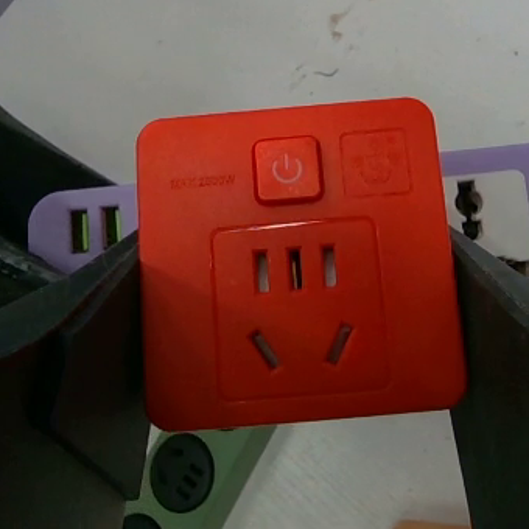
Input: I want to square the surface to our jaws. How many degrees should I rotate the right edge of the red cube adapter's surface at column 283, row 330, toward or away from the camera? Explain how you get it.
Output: Normal (right, down, forward): x=-0.07, y=-0.04, z=-1.00
Line between the fingertips: x=1.00, y=0.01, z=-0.07
Result: 0°
